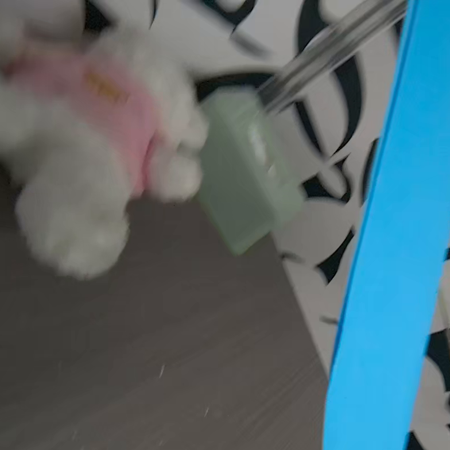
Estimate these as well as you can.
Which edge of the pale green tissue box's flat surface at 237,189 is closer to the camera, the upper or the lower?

upper

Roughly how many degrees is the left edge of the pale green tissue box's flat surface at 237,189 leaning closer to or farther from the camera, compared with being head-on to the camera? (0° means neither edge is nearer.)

21° farther

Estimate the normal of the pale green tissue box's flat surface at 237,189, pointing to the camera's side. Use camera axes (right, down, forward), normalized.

x=-0.38, y=0.24, z=-0.89

